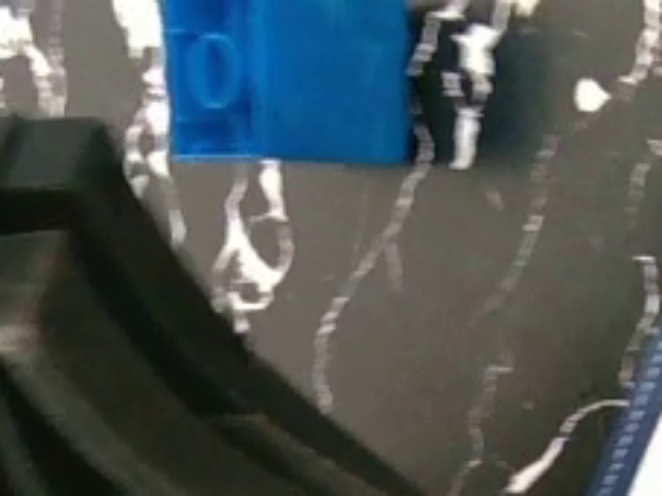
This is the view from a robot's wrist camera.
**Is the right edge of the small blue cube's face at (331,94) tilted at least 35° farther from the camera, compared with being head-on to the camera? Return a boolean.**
True

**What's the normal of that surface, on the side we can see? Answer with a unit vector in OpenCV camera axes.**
x=0.69, y=0.08, z=-0.72

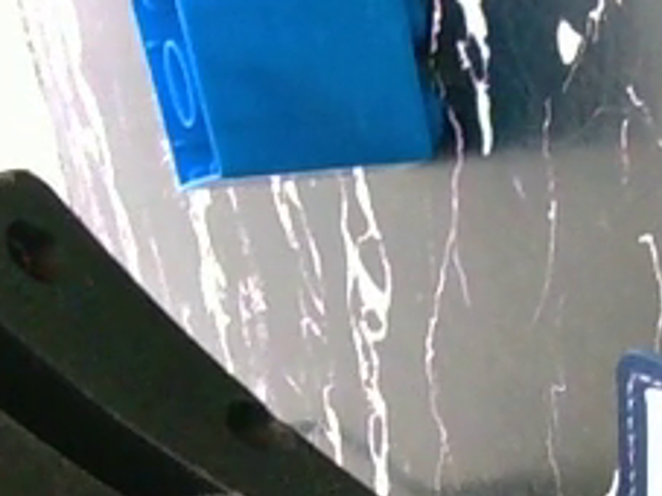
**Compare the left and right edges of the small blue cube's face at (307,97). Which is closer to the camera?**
Left.

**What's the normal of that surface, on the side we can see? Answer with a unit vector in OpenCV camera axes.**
x=0.37, y=-0.01, z=-0.93

